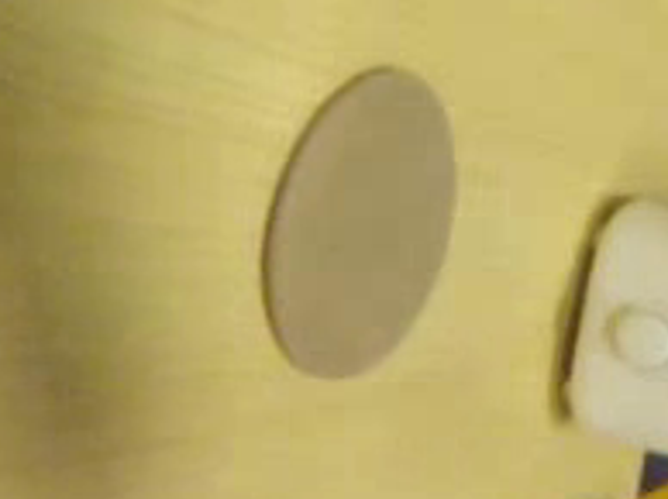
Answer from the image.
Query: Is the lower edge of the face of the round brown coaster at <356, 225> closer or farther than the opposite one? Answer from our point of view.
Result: farther
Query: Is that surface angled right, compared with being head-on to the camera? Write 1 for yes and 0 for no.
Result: 1
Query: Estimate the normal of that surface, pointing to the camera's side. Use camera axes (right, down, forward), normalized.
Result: x=0.81, y=0.27, z=-0.52
